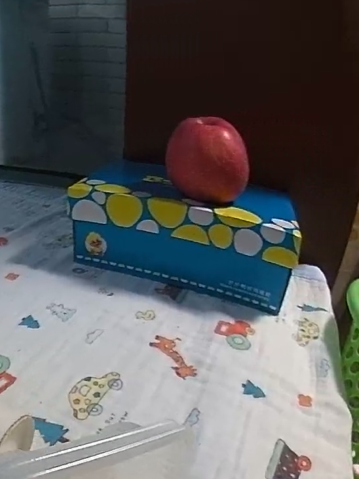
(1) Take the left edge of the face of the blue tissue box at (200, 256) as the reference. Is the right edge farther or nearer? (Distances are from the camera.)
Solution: nearer
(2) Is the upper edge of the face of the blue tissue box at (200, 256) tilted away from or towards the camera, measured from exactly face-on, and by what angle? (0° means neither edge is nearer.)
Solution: towards by 32 deg
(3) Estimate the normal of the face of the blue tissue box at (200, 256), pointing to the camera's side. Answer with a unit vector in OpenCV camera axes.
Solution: x=-0.21, y=0.49, z=-0.85
